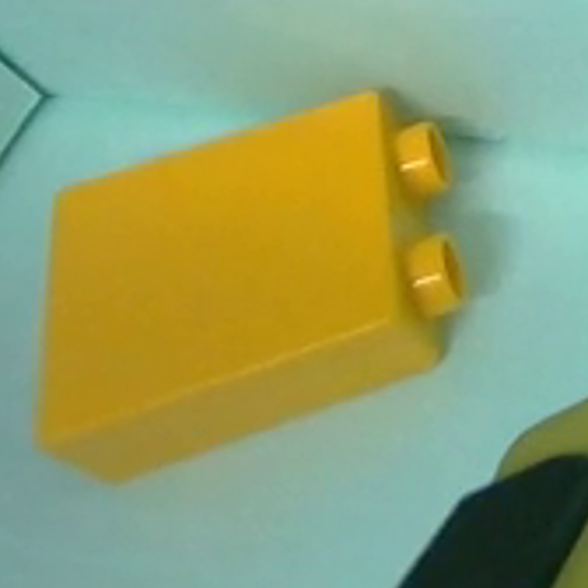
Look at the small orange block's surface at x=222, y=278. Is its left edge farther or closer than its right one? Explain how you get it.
Normal (right, down, forward): (-0.39, -0.34, -0.85)
Result: farther
